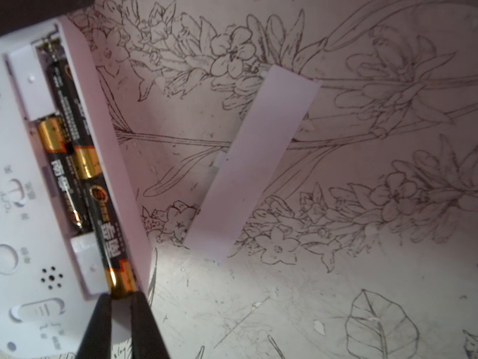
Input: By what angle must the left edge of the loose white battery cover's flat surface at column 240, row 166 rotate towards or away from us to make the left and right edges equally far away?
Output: Turn it away from us by 17 deg
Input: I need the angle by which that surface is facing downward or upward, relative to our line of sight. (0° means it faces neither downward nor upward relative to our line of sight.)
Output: Down by 10 deg
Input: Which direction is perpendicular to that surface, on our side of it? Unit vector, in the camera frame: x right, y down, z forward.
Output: x=0.28, y=0.21, z=-0.94
